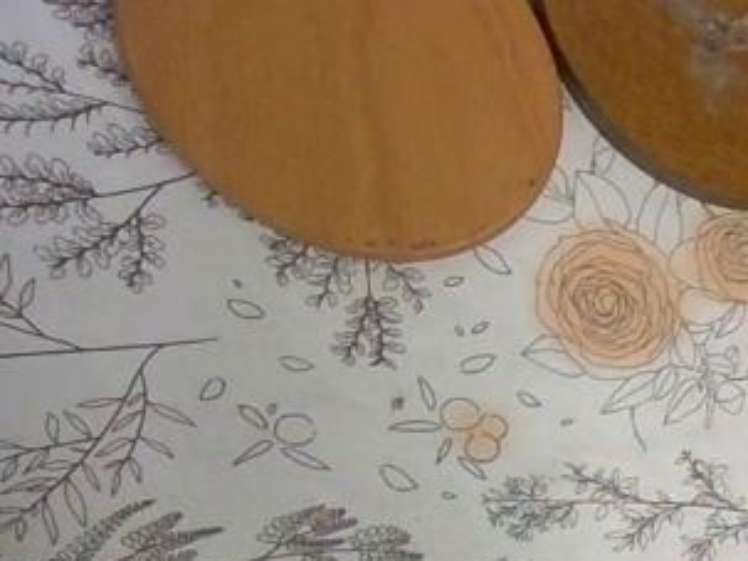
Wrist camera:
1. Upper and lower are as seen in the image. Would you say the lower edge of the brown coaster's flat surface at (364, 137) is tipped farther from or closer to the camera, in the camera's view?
Closer to the camera
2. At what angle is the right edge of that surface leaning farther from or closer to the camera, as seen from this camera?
3° farther from the camera
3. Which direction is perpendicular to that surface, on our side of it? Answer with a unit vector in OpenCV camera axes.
[0.04, -0.14, -0.99]
